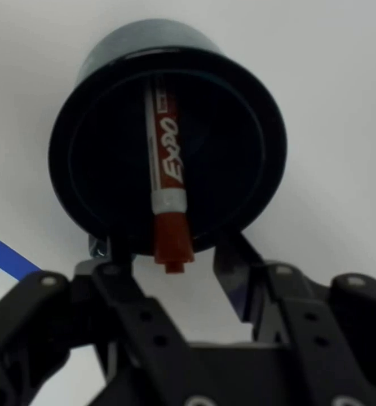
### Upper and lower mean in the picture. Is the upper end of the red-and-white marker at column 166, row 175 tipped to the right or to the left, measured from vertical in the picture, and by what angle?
Left by 5 degrees.

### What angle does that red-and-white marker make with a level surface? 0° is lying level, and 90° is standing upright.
49 degrees.

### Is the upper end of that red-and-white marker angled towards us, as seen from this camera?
No.

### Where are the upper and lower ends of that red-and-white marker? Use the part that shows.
column 157, row 74 and column 175, row 272

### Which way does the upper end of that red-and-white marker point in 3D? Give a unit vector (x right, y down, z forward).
[-0.10, -0.97, 0.24]

